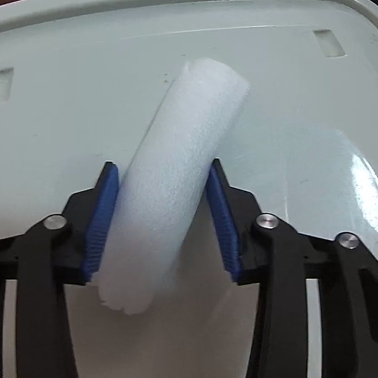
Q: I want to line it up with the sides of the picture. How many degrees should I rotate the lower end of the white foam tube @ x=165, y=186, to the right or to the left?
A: turn it 22 degrees right
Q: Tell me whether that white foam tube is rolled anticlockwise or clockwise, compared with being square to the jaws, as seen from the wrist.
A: clockwise
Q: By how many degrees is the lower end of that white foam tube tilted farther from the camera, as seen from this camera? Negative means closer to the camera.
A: -5
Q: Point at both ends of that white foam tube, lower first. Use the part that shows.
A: x=113, y=309 and x=214, y=60
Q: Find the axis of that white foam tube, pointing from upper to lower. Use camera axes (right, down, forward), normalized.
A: (-0.35, 0.93, -0.09)
